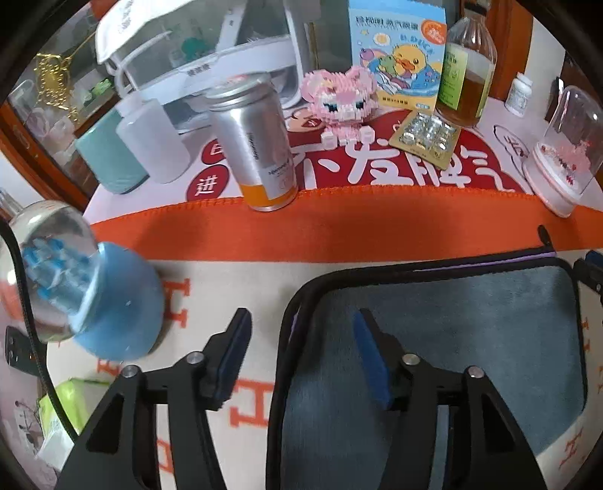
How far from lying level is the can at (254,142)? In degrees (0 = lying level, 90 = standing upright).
84°

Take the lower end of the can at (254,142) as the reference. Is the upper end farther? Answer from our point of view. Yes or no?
No

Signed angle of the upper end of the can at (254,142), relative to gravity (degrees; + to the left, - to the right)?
-1

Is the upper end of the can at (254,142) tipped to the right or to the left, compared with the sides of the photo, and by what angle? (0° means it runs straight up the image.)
18° left

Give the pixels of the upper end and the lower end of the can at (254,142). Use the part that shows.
(232,76) and (276,209)

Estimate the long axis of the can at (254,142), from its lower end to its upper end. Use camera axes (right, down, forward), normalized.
[-0.15, -0.57, -0.81]

